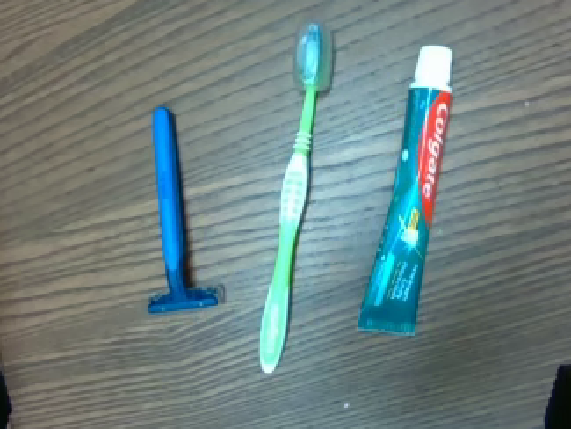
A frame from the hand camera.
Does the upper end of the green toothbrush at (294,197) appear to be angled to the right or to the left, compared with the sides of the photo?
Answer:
to the right
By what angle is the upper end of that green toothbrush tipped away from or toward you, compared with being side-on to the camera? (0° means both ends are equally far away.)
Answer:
0°
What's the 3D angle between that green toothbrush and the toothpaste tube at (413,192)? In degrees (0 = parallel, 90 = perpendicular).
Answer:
2°
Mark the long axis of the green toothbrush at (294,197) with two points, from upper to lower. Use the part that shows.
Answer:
(322,24) and (266,372)
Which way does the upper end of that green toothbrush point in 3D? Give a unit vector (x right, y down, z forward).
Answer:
(0.16, -0.99, -0.03)
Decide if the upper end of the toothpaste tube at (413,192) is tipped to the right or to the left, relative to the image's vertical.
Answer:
to the right
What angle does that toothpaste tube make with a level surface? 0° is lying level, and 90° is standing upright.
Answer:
3°
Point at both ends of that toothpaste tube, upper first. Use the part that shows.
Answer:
(439,47) and (387,335)
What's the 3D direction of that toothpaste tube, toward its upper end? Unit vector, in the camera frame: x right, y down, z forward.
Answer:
(0.18, -0.98, -0.06)
